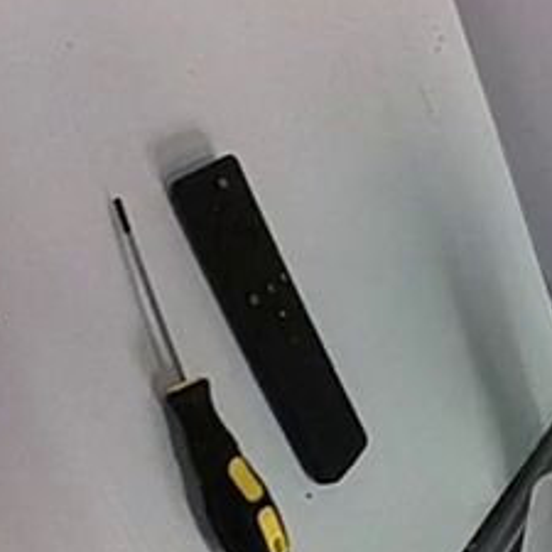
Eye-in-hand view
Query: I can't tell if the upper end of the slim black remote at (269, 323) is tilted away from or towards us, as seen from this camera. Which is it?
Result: Towards
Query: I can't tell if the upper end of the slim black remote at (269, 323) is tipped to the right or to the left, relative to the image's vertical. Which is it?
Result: Left
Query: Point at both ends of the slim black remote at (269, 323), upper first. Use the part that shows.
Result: (195, 169) and (349, 474)
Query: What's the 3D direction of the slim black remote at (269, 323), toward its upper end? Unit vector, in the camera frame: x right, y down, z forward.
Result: (-0.44, -0.88, -0.17)
